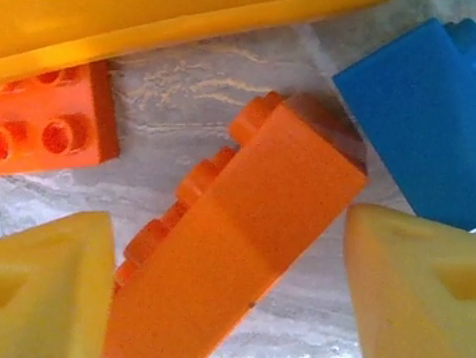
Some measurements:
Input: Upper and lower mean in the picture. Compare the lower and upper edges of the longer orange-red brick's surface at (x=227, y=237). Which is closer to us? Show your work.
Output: Normal (right, down, forward): [-0.19, 0.26, -0.95]
Result: upper
